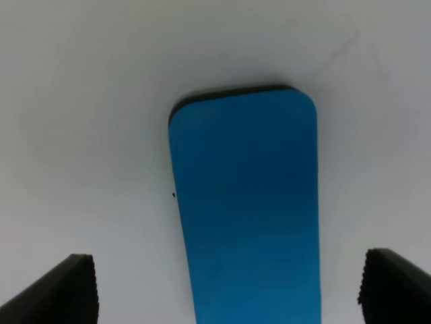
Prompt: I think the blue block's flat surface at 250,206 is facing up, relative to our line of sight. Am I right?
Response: no

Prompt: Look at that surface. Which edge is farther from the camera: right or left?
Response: the right edge

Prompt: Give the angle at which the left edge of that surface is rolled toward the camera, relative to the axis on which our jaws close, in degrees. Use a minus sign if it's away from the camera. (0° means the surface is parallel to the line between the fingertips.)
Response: 6

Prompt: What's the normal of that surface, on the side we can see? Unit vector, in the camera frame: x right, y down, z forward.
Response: [0.10, 0.36, -0.93]

